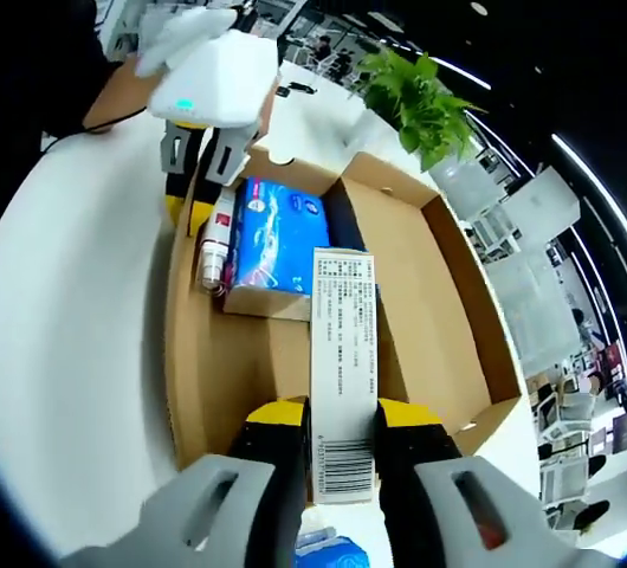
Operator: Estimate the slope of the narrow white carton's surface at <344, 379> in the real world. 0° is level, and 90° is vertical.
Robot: 31°
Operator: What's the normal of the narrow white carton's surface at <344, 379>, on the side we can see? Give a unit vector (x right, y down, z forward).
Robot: [0.06, -0.26, -0.96]
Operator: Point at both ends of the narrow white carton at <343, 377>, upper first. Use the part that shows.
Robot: <343, 248> and <341, 504>
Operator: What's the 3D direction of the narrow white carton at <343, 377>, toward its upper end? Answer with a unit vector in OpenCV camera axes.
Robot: [0.03, -0.96, 0.26]
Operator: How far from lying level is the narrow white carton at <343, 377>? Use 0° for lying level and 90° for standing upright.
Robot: 17°
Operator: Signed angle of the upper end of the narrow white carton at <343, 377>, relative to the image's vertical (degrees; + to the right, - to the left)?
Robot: 1
